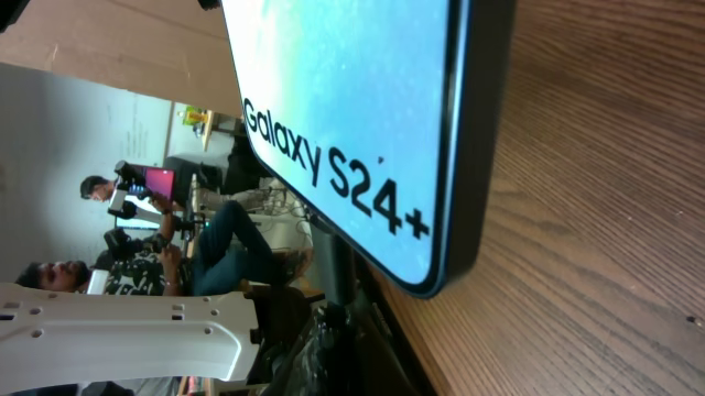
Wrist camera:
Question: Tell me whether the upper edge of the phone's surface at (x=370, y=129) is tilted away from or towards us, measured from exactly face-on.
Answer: Towards

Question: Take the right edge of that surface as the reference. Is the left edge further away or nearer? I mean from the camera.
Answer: Further away

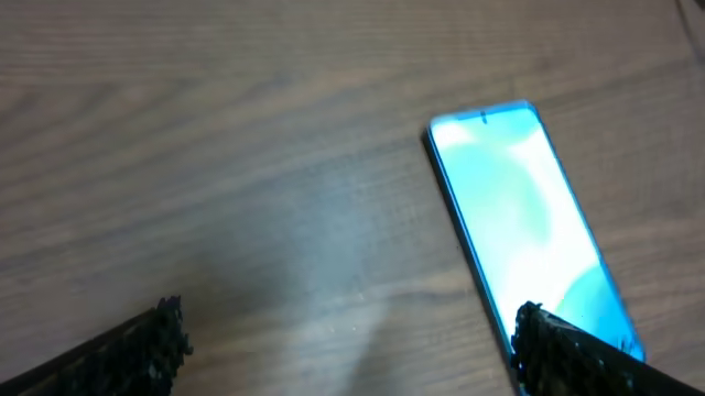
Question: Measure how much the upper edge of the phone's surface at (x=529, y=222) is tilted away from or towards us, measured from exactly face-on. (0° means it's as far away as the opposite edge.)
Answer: Away by 14 degrees

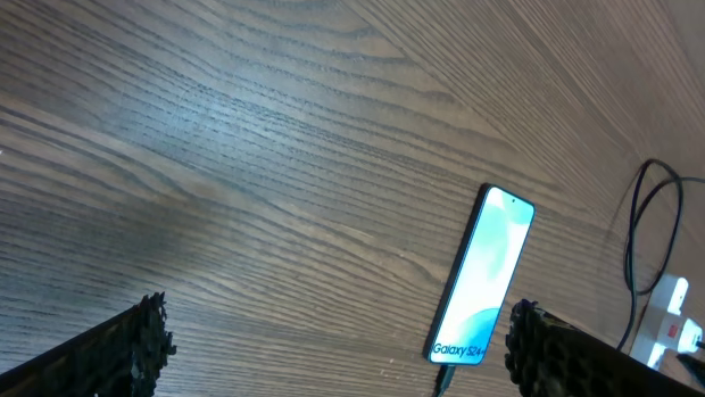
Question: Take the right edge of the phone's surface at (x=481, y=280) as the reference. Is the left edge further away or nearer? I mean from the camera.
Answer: Nearer

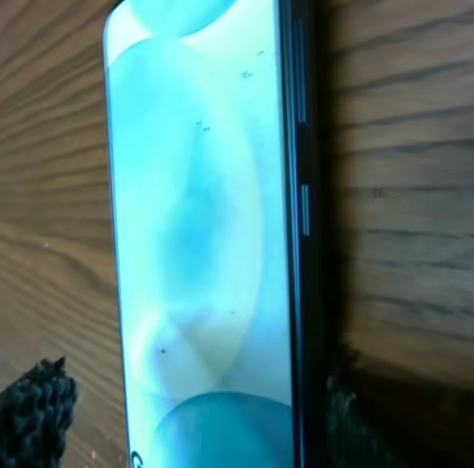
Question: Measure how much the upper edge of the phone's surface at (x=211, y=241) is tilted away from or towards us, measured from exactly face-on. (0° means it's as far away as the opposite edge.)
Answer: Towards by 7 degrees

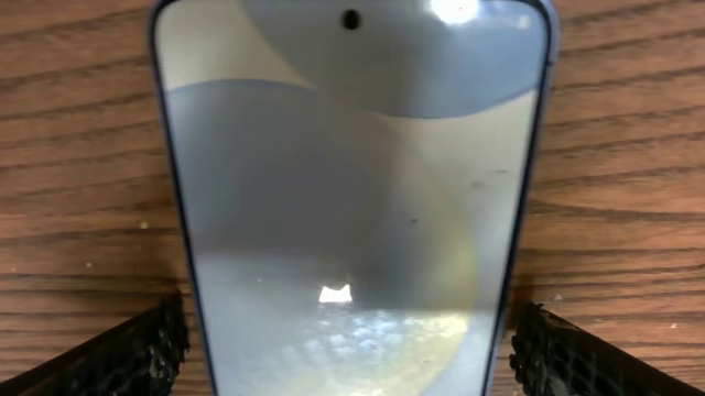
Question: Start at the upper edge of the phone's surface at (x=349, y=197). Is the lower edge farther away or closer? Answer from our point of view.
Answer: Farther away

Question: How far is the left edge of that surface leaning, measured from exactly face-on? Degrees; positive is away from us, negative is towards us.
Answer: 0

